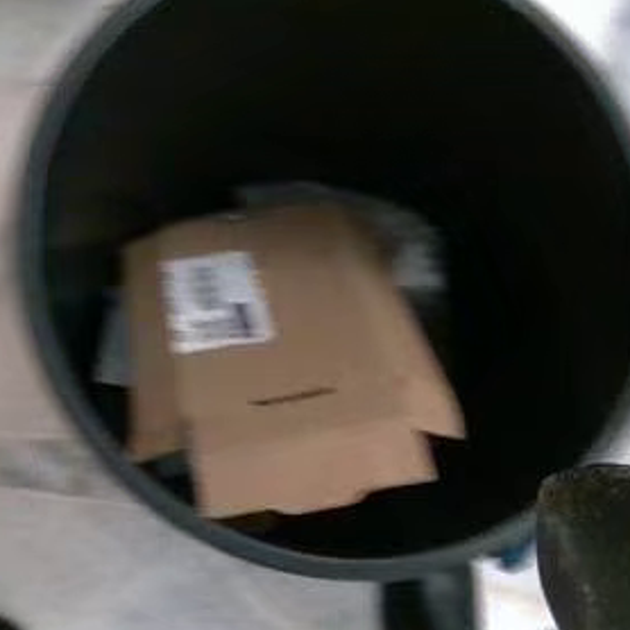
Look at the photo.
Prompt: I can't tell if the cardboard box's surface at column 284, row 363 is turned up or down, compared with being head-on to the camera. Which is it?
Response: up

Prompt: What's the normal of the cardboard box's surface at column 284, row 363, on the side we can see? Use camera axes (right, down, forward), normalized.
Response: (-0.09, -0.80, -0.59)

